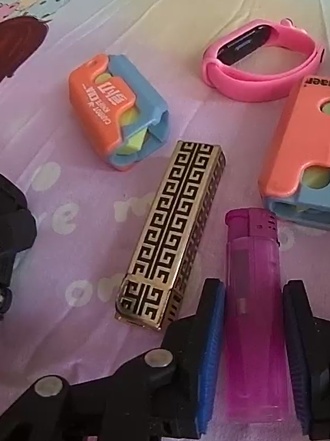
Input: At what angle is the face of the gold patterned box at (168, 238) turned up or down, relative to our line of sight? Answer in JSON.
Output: {"direction": "up", "degrees": 24}
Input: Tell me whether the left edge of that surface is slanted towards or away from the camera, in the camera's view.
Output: Away
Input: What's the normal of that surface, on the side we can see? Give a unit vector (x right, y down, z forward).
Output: [-0.29, -0.43, -0.85]
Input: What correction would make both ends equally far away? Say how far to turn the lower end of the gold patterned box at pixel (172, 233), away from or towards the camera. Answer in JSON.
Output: {"turn": "away", "degrees": 19}
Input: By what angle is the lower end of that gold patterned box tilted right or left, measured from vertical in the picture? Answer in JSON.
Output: {"direction": "left", "degrees": 19}
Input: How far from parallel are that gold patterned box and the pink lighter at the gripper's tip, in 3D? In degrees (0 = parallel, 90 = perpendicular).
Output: 17 degrees
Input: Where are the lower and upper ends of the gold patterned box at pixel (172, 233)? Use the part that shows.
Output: (141, 327) and (205, 141)
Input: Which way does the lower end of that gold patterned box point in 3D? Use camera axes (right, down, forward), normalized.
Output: [-0.33, 0.89, -0.33]
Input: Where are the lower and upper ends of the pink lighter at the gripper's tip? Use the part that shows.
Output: (255, 422) and (252, 207)
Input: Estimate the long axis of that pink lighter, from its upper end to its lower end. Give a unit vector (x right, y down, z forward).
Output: [-0.12, 0.84, -0.52]
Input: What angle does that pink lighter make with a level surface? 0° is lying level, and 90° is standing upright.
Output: 5 degrees
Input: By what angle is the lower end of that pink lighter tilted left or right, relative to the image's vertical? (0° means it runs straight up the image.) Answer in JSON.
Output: {"direction": "right", "degrees": 1}
